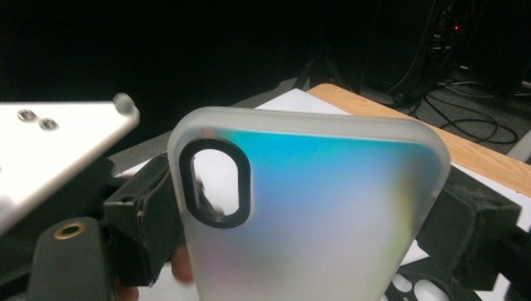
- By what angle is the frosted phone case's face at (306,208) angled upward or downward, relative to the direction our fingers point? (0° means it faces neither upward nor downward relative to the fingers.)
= Downward by 13°.
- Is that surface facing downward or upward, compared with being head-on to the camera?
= Downward.
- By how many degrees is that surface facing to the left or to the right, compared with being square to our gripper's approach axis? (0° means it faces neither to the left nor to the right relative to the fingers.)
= To the left by 3°.
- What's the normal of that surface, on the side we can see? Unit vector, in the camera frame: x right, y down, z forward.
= (-0.05, 0.51, -0.86)
